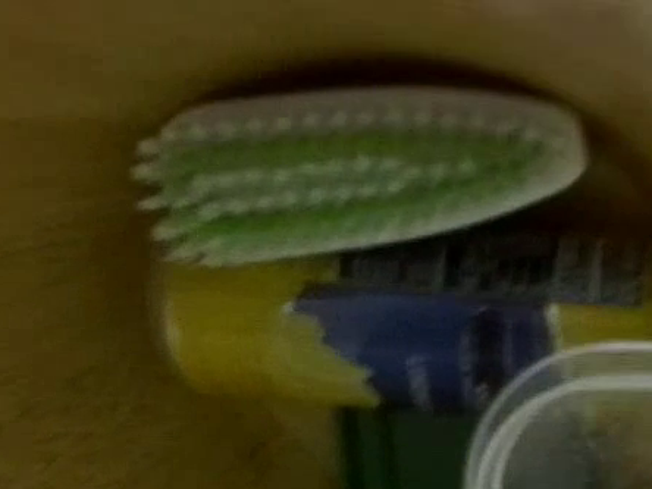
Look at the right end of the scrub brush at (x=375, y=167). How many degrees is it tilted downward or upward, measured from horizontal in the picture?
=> 6° up
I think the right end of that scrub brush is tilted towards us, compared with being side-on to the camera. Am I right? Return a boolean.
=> true
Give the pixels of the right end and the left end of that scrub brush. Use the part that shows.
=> (x=584, y=145) and (x=138, y=192)
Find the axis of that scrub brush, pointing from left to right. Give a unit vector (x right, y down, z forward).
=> (0.94, -0.16, -0.31)
